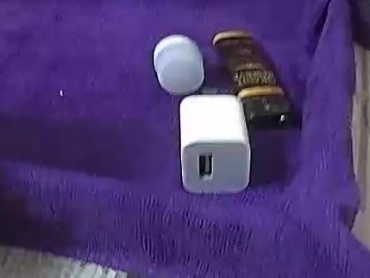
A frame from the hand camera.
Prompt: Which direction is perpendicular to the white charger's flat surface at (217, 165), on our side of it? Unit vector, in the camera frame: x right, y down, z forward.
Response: [0.02, 0.60, -0.80]

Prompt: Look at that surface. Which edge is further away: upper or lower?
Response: the lower edge

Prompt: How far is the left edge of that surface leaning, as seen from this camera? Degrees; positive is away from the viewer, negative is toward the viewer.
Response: -4

